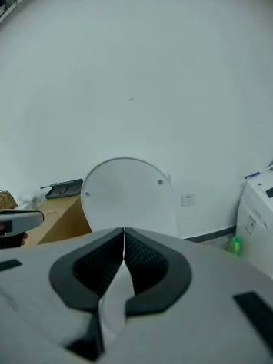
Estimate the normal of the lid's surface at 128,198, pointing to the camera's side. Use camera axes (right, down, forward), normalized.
(-0.07, 0.33, -0.94)

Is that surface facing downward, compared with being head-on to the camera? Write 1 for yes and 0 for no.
1

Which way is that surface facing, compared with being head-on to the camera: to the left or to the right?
left

